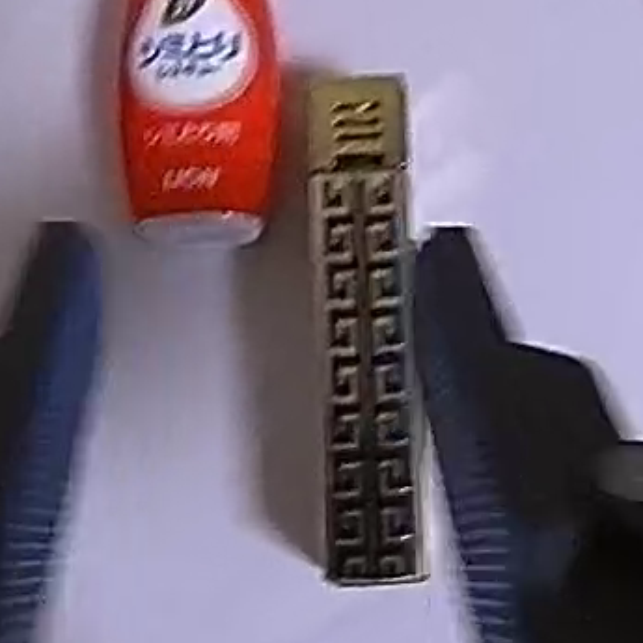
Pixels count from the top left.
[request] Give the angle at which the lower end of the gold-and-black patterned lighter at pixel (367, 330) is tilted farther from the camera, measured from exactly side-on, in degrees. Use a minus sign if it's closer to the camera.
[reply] -7
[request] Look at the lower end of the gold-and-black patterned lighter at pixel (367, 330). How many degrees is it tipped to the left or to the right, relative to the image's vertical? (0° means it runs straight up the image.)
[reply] To the right by 2 deg
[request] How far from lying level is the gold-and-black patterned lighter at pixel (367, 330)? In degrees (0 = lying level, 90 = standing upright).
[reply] 0 deg
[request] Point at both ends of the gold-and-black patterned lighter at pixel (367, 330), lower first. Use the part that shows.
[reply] (376, 583) and (354, 75)
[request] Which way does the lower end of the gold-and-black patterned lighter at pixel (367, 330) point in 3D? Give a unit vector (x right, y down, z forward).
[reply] [0.04, 0.99, -0.13]
